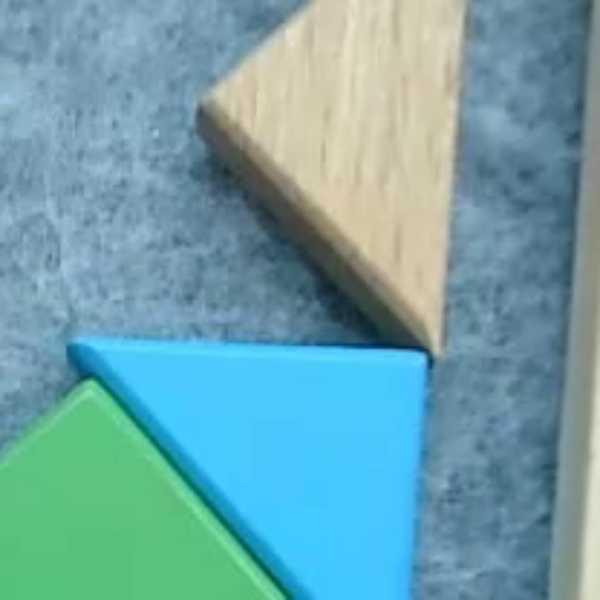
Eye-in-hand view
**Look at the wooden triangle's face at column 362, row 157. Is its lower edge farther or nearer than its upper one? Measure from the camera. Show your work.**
Normal (right, down, forward): (0.10, -0.29, -0.95)
Result: Nearer

